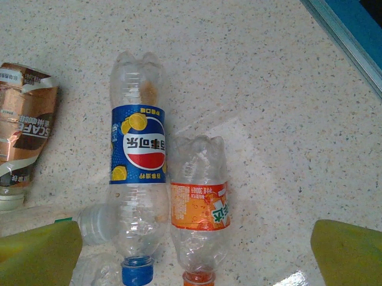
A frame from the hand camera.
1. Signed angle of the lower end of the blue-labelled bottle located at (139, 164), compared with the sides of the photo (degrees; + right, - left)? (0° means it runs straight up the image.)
1
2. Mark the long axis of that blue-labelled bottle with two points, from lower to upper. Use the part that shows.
(141, 285) and (137, 51)
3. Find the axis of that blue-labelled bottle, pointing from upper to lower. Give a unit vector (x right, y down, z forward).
x=0.04, y=0.99, z=-0.13
